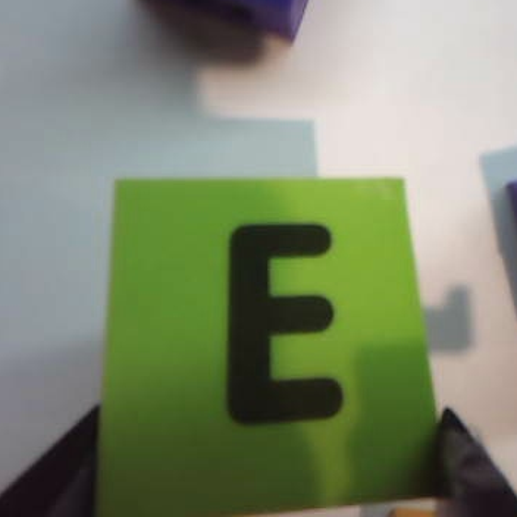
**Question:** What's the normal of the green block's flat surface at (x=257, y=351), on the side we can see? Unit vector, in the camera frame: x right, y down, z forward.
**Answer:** x=0.11, y=-0.25, z=-0.96

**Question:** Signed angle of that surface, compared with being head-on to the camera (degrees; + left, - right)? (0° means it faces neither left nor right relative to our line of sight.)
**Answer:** -6

